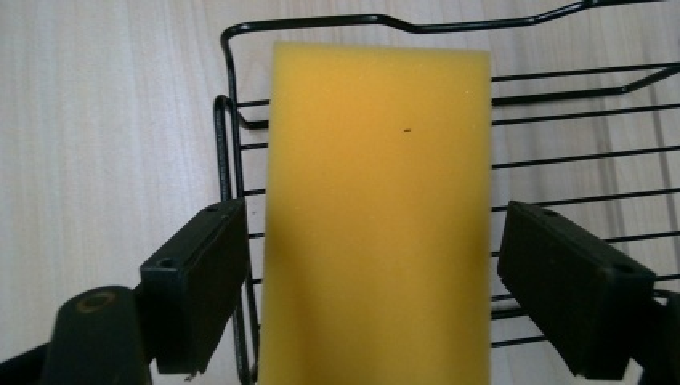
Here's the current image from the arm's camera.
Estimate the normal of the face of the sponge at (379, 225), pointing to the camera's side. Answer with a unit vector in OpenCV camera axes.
[0.03, -0.06, -1.00]
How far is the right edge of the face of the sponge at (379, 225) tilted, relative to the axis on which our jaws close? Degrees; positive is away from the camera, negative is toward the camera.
1
